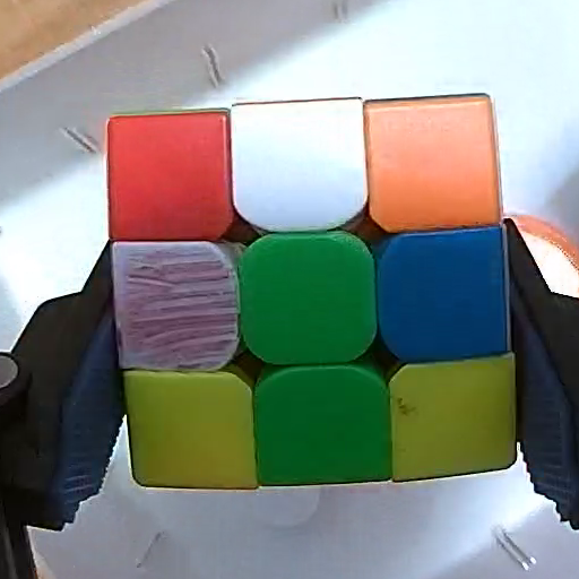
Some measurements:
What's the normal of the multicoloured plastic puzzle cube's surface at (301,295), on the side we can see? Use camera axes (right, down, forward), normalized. (-0.04, 0.11, -0.99)
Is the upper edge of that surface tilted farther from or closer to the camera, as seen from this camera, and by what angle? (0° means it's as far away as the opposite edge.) closer to the camera by 7 degrees
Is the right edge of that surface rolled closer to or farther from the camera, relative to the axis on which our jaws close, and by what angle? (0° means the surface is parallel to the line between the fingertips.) closer to the camera by 1 degree
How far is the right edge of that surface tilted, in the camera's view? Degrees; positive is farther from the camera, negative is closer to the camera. -1
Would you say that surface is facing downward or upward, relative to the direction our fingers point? upward
